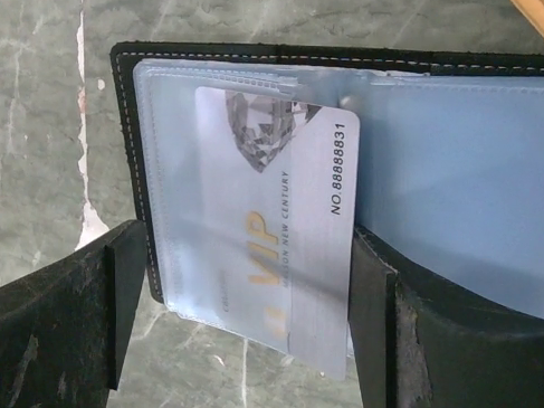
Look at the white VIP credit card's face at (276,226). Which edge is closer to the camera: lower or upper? upper
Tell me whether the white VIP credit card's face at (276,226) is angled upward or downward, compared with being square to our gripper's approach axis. up
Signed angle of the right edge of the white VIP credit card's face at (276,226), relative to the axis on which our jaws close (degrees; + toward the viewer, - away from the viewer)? 30
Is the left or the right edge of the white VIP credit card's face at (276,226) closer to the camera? right
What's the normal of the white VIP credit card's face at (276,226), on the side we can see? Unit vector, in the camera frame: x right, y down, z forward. (-0.49, 0.38, -0.78)
